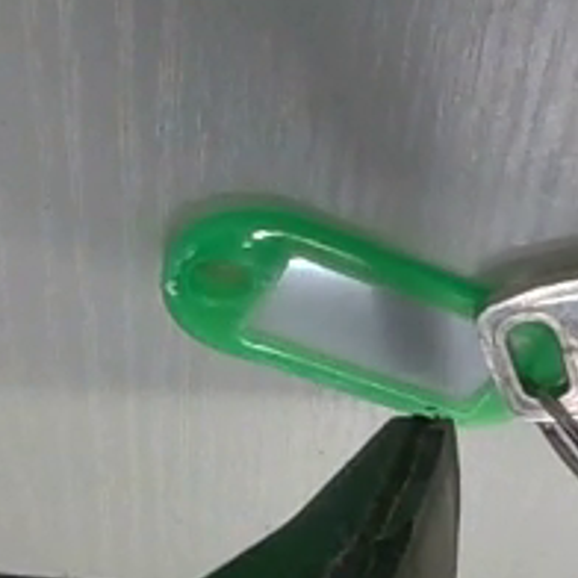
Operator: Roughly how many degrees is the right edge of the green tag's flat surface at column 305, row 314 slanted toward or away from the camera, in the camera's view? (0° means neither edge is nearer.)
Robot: 3° toward the camera
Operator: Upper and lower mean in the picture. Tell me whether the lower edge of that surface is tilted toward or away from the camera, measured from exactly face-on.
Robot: Away from the camera
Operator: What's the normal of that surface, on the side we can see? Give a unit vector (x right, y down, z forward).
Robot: (-0.05, 0.76, -0.65)
